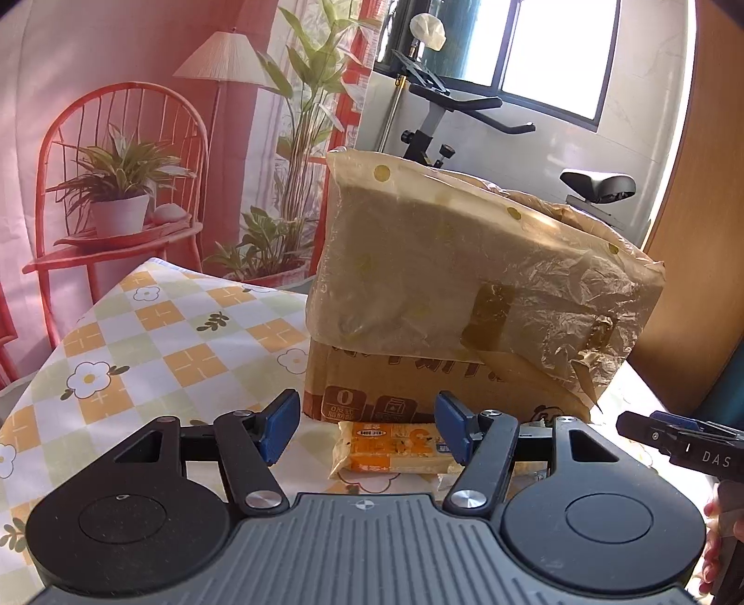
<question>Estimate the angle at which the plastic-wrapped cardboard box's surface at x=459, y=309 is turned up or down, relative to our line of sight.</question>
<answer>31 degrees down</answer>
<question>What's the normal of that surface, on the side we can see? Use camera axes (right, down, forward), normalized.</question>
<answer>x=-0.04, y=0.49, z=-0.87</answer>
